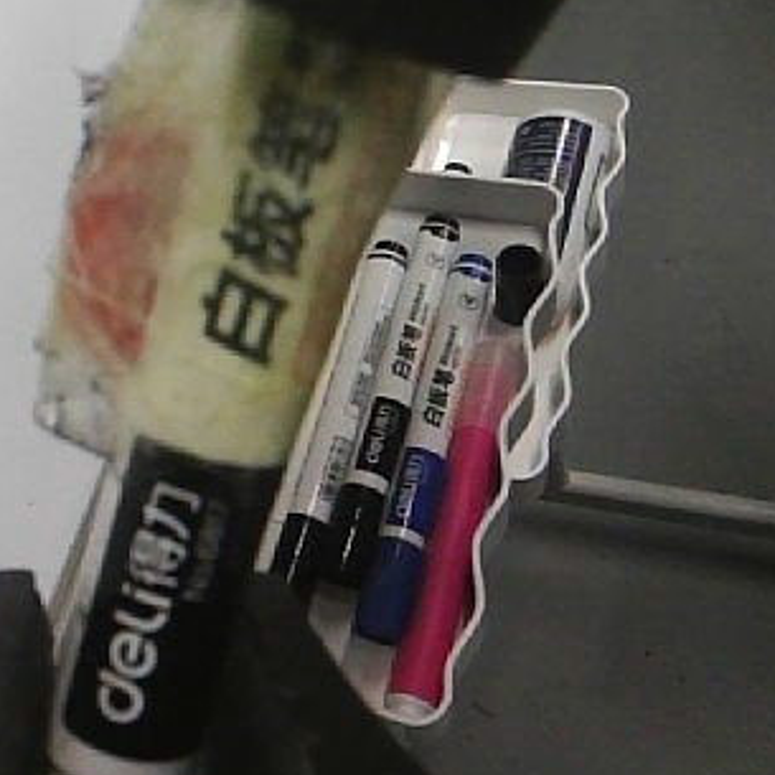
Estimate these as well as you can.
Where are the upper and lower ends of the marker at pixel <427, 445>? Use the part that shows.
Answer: <475, 253> and <380, 642>
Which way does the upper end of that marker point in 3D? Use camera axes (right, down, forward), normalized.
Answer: x=0.23, y=-0.88, z=0.42
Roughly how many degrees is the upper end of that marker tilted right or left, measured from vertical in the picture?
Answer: 14° right
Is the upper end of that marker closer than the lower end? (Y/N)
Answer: N
